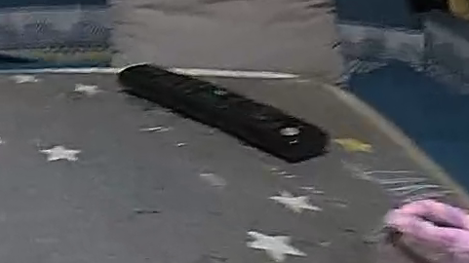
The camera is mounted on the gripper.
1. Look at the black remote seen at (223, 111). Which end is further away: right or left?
The left end.
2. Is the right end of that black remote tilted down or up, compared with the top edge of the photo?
Down.
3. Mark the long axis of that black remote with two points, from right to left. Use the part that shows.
(325, 154) and (120, 72)
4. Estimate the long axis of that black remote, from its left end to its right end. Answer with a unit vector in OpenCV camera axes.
[0.76, 0.30, -0.58]
